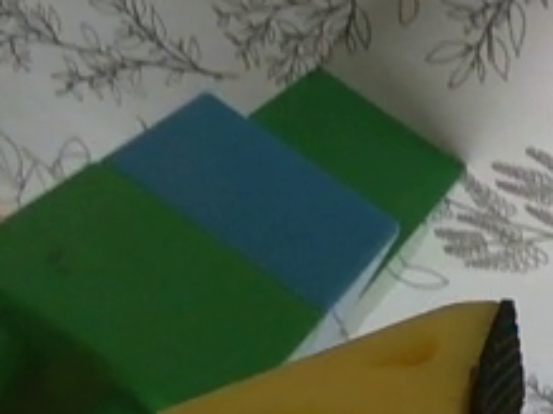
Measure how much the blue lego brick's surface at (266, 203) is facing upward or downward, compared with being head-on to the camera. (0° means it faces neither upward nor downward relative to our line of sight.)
Up by 37°.

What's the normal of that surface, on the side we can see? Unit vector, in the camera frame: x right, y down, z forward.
(0.16, -0.59, -0.79)

